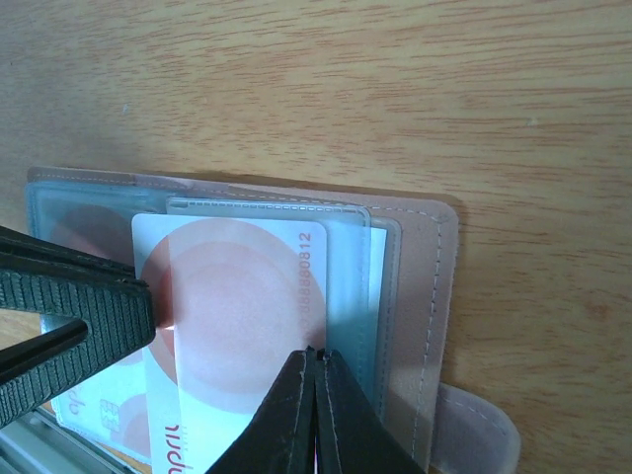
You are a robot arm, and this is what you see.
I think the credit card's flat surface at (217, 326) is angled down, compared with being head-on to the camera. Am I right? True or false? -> true
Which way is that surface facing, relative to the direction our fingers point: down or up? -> up
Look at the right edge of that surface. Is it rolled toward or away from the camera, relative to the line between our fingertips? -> toward
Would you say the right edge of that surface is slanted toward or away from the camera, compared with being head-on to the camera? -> toward
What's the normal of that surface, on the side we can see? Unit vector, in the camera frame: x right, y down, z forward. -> (-0.32, 0.18, -0.93)
